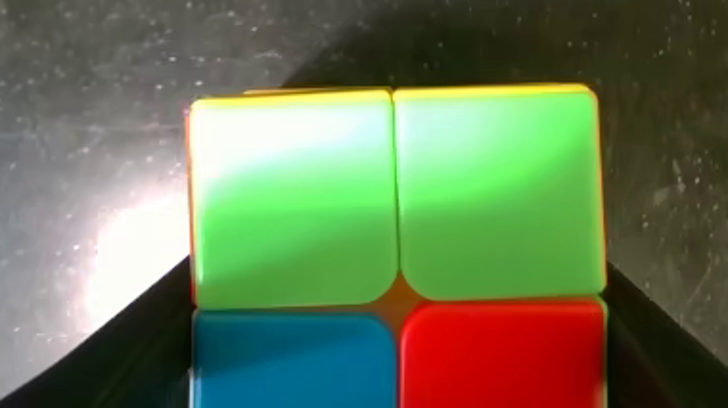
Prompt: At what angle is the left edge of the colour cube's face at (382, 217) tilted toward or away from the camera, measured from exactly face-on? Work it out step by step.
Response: Normal (right, down, forward): [-0.05, 0.14, -0.99]
Result: away by 1 degree

